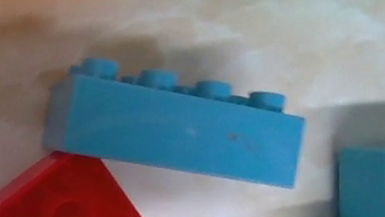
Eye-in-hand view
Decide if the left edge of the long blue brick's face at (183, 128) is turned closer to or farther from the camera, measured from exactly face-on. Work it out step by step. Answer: Normal (right, down, forward): x=0.44, y=-0.01, z=-0.90
Result: closer
